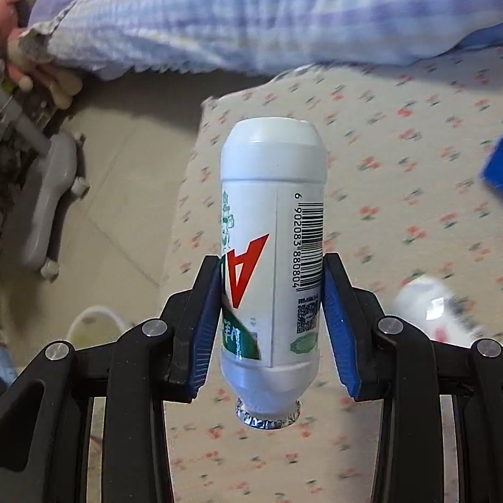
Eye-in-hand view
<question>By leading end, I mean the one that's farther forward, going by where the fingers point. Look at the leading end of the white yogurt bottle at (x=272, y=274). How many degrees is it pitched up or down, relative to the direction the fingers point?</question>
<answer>Up by 71°</answer>
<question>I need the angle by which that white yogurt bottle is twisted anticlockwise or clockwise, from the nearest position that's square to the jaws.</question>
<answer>Clockwise by 2°</answer>
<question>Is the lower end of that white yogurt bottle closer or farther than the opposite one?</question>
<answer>Farther</answer>
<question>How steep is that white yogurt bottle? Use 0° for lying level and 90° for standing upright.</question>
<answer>21°</answer>
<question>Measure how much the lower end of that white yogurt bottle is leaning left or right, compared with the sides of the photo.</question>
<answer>Left by 2°</answer>
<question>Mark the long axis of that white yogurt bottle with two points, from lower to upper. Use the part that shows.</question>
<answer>(x=266, y=429) and (x=278, y=117)</answer>
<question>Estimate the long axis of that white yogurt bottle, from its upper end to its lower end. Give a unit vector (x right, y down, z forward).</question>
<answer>[-0.03, 0.99, 0.15]</answer>
